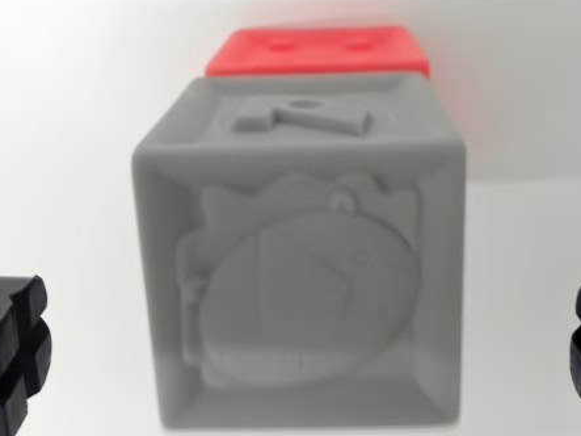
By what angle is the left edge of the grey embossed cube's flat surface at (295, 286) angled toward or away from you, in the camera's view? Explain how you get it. Normal (right, down, forward): (-0.03, 0.38, -0.92)
Result: Away by 2°
